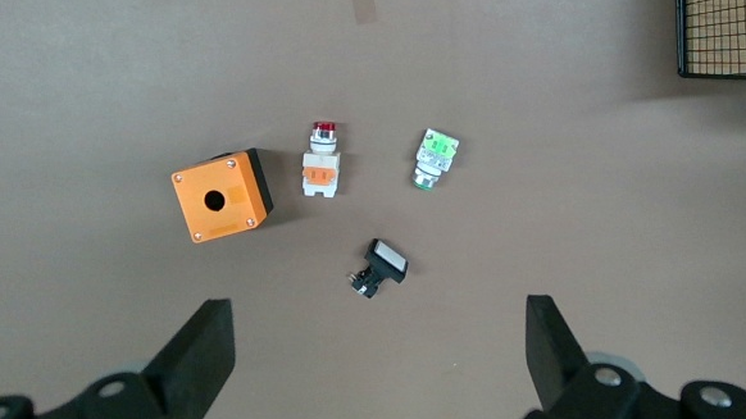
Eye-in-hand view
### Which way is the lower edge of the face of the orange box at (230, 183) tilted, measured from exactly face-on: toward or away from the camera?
away

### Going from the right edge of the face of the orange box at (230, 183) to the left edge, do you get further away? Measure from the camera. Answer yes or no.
yes

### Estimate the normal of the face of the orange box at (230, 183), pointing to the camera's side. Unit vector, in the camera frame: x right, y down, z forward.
[-0.07, 0.27, -0.96]

